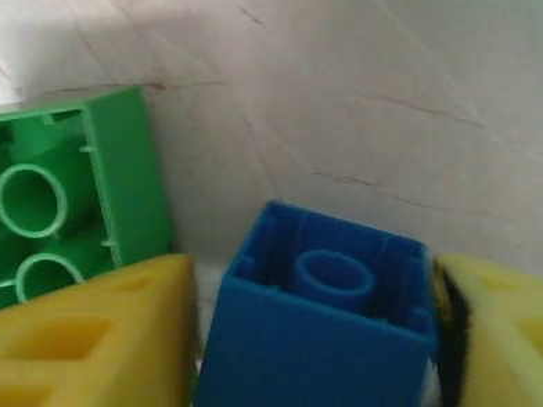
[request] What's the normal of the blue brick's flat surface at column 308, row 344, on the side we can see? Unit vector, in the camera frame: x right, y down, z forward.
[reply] x=-0.18, y=0.21, z=-0.96
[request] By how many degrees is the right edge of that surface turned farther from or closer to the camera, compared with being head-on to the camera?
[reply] closer to the camera by 7°
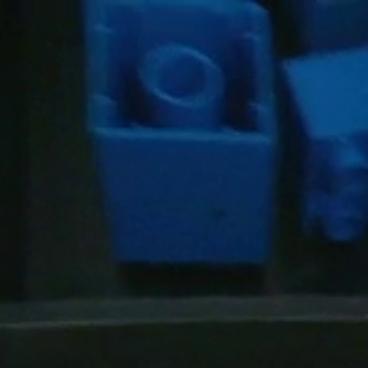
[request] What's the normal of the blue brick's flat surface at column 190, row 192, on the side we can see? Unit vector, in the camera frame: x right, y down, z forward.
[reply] x=-0.02, y=0.72, z=-0.70
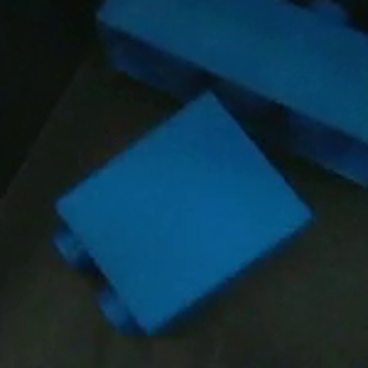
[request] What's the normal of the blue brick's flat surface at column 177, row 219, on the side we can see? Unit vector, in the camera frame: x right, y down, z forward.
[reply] x=-0.04, y=-0.17, z=-0.98
